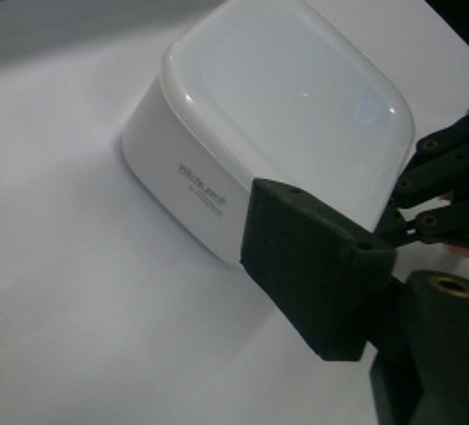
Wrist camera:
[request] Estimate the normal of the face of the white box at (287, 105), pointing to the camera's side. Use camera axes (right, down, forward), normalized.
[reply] x=0.60, y=-0.32, z=-0.73
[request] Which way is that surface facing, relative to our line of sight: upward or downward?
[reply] Up.
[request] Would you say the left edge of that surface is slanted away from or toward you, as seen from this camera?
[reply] Toward.
